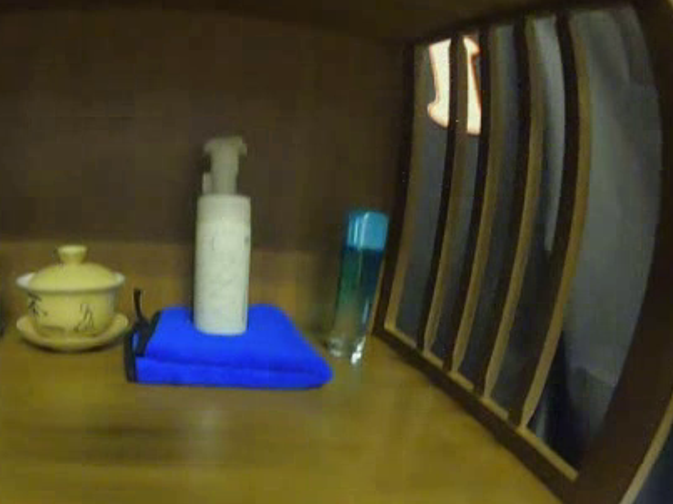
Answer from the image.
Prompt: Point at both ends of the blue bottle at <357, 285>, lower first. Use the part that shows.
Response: <341, 362> and <369, 209>

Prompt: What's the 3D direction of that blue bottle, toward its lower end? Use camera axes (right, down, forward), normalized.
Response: [-0.15, 0.97, 0.20]

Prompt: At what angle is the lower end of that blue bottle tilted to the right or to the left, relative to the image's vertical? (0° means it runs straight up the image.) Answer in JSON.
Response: {"direction": "left", "degrees": 10}

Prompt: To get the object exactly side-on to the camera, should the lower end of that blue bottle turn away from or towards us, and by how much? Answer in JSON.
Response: {"turn": "towards", "degrees": 15}

